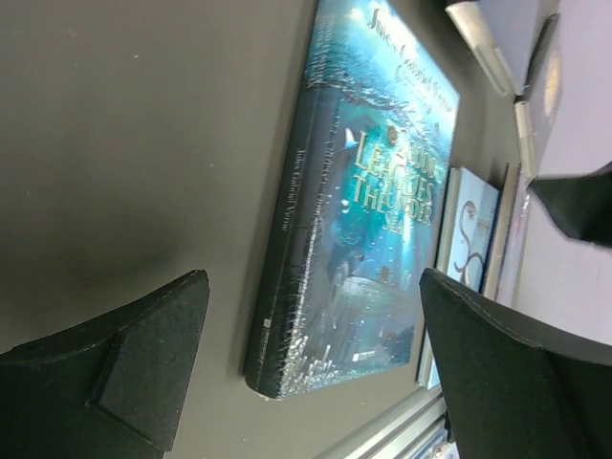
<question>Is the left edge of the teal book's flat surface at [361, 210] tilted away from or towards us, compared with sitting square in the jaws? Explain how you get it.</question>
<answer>Normal (right, down, forward): (0.73, 0.12, -0.67)
Line between the fingertips: (1.00, 0.00, -0.03)
Result: towards us</answer>
